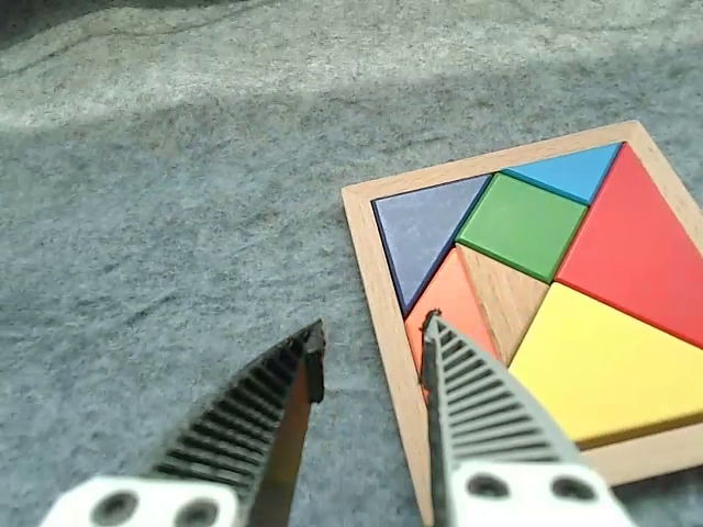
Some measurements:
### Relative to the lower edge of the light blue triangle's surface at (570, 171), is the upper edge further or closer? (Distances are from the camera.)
Further.

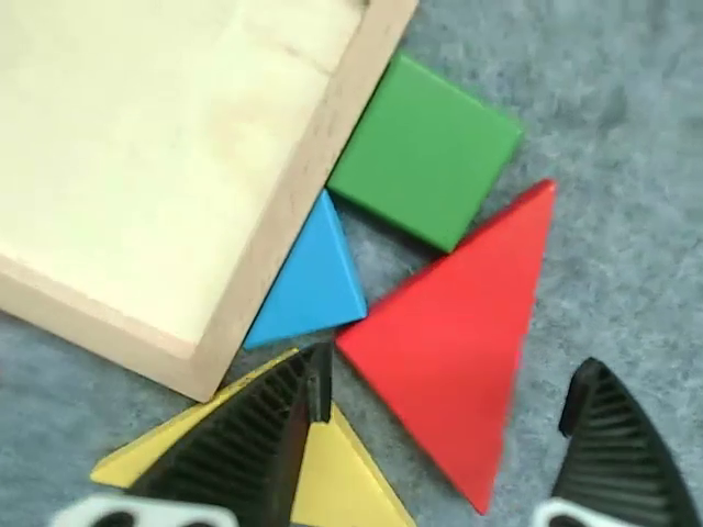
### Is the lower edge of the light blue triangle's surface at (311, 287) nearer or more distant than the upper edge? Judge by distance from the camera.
More distant.

